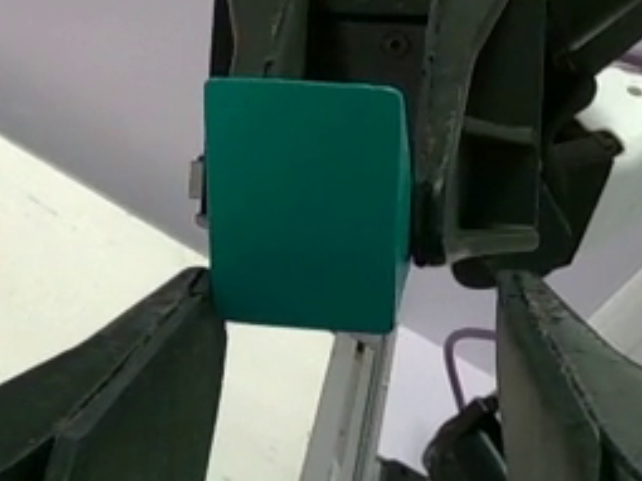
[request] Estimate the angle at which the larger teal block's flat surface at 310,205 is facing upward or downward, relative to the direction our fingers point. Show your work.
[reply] Normal (right, down, forward): x=-0.14, y=0.36, z=-0.92
Fingers: x=0.05, y=-0.81, z=0.58
Result: Up by 33°.
